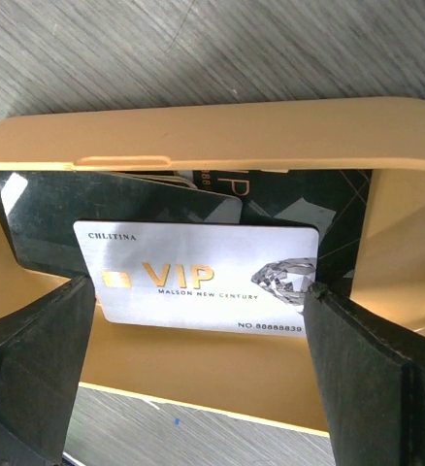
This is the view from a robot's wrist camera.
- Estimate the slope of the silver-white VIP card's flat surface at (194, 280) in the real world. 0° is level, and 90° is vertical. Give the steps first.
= Normal (right, down, forward): x=-0.22, y=0.60, z=-0.77
Up: x=-0.29, y=0.59, z=-0.76
Result: 4°.
